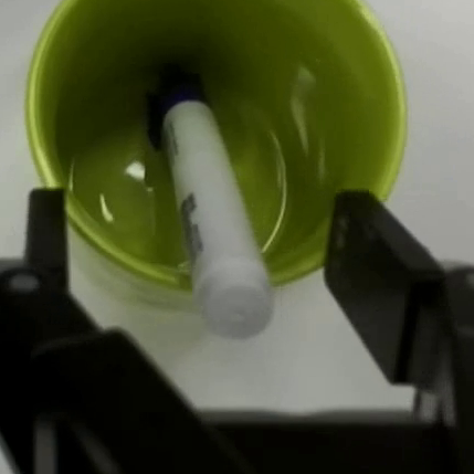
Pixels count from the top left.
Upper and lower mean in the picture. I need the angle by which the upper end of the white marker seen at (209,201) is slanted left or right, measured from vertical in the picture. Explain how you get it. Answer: Ends: upper (173,71); lower (246,337)
Result: 15 degrees left
